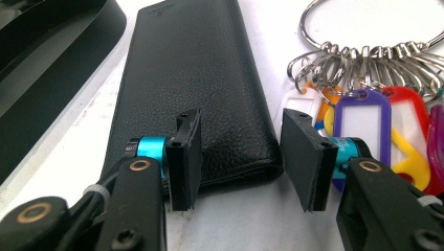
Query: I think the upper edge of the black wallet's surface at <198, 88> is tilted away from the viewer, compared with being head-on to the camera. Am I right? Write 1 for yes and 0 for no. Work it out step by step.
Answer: Normal (right, down, forward): [-0.27, -0.53, -0.80]
Result: 1
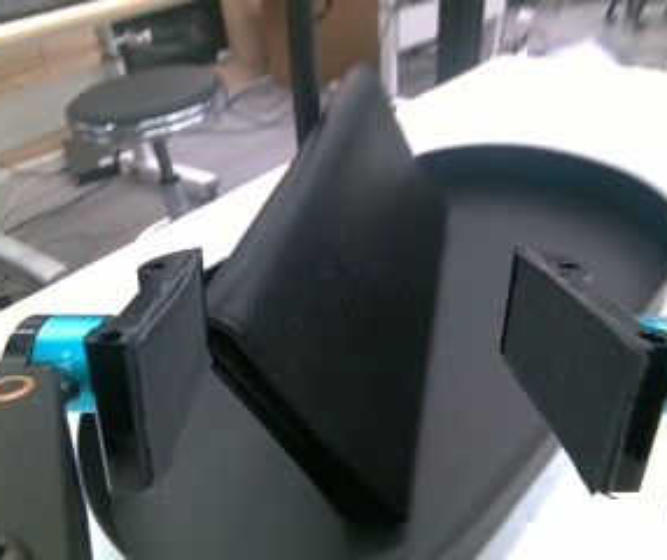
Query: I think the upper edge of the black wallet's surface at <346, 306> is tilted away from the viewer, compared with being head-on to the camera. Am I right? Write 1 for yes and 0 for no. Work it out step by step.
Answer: Normal (right, down, forward): [0.83, -0.25, -0.50]
Result: 1
